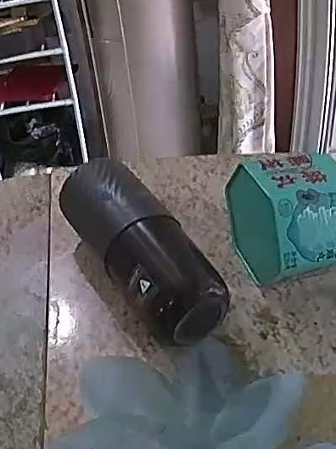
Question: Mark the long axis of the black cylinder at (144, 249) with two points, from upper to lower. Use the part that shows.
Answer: (79, 166) and (206, 335)

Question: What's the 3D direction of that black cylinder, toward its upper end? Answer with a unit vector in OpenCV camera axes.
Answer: (-0.52, -0.63, 0.57)

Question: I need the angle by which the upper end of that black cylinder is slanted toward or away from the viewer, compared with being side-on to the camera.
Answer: 36° away from the viewer

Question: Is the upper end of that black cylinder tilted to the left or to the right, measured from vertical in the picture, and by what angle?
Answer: 37° to the left

